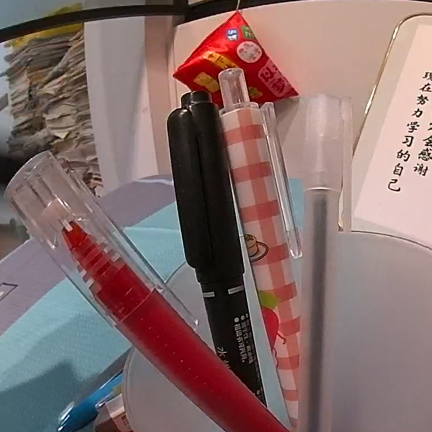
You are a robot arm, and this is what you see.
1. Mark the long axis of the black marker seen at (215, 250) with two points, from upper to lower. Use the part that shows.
(190, 92) and (251, 409)
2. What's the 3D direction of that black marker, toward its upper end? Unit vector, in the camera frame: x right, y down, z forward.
[-0.19, -0.98, 0.05]
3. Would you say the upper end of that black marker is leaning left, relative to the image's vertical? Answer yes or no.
yes
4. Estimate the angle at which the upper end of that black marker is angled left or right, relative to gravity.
3° left
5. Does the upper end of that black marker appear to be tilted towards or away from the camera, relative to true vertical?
away
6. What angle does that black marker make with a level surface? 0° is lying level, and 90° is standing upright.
67°
